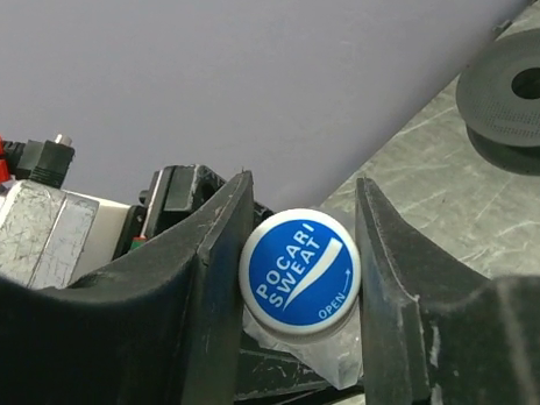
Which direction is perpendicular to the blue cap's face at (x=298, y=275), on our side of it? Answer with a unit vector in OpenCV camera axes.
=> (-0.13, -0.22, -0.97)
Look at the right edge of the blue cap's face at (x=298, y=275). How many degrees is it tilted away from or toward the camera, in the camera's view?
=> 5 degrees toward
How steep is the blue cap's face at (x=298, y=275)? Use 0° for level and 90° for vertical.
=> 30 degrees
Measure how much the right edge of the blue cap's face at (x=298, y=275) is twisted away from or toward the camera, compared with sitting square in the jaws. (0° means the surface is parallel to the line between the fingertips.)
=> 1 degree toward
